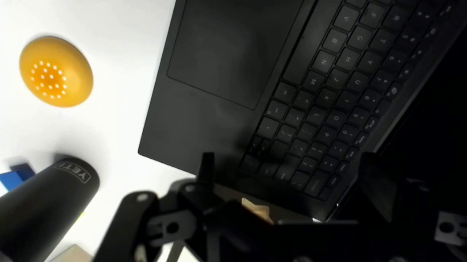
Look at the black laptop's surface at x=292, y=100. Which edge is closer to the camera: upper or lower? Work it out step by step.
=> Normal (right, down, forward): (-0.11, 0.39, -0.91)
Result: the upper edge
